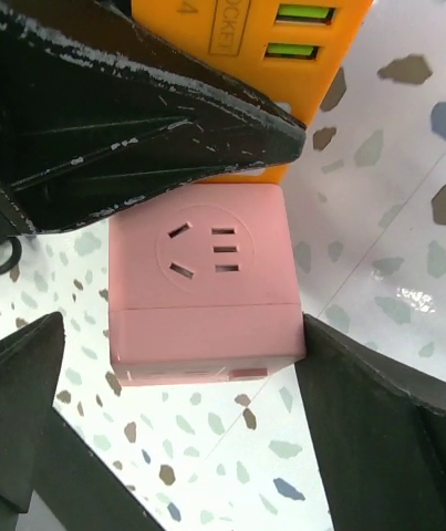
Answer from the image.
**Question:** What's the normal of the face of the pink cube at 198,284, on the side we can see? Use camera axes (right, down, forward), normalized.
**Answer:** (0.21, -0.34, -0.91)

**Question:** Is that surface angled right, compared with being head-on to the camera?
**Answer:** yes

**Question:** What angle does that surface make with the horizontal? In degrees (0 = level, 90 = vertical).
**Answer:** 54 deg

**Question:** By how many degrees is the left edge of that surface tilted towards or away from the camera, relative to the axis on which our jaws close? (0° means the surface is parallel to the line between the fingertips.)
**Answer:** towards by 7 deg

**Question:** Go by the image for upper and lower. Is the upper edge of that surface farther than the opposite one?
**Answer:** yes

